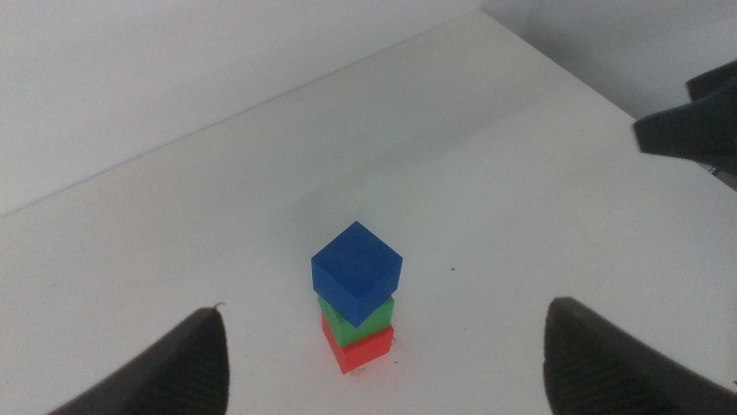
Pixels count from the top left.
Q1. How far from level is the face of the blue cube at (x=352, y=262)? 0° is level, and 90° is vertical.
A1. 4°.

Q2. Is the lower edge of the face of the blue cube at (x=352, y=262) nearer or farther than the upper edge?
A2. Nearer.

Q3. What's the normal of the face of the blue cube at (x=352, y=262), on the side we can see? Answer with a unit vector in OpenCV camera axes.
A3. x=0.01, y=-0.52, z=-0.85

